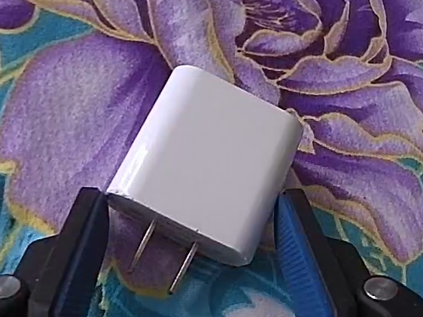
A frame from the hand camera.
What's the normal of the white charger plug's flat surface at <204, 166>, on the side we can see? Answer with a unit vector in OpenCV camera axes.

x=0.18, y=-0.35, z=-0.92

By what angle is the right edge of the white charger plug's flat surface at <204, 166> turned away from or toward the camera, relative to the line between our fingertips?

6 degrees away.

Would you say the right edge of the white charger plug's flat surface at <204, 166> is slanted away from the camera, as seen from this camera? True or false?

True.

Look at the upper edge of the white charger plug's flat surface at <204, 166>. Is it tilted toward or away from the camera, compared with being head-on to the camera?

Away.

